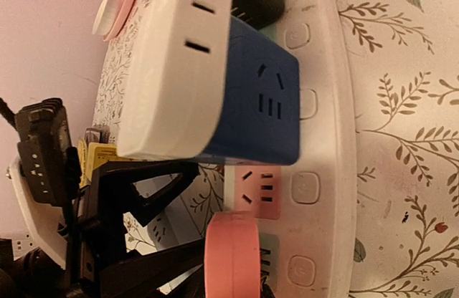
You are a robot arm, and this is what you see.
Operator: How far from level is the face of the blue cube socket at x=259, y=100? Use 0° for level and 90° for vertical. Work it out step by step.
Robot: Normal (right, down, forward): x=0.67, y=-0.04, z=-0.74
Up: x=-0.72, y=-0.12, z=-0.68
Result: 89 degrees
